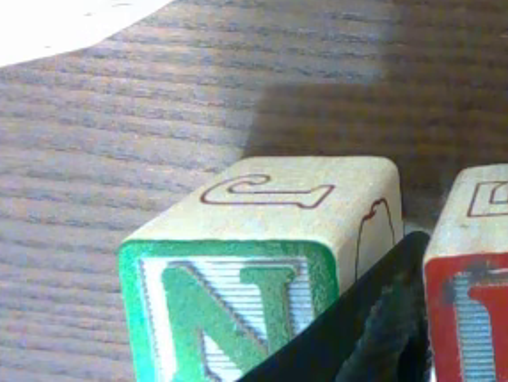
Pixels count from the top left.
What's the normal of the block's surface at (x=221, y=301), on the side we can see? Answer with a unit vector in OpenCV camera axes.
x=-0.43, y=0.36, z=-0.83

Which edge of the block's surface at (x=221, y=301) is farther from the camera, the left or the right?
the left edge

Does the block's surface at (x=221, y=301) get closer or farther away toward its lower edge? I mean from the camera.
farther away

